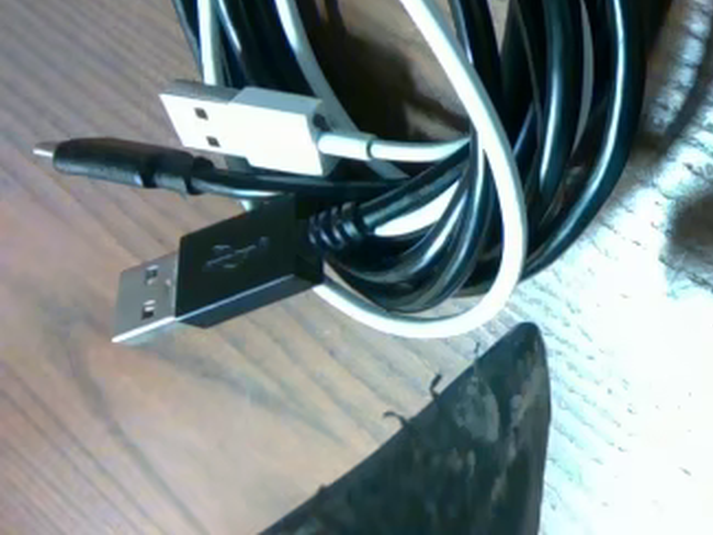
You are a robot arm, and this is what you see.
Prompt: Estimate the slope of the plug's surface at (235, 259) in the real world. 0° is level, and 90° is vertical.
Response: 43 deg

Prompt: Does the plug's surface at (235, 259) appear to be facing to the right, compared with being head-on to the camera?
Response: no

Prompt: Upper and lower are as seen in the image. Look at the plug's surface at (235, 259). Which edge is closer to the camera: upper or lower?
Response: the lower edge

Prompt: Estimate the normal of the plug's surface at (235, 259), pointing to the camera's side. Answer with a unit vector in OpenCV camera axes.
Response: [-0.52, -0.29, -0.80]

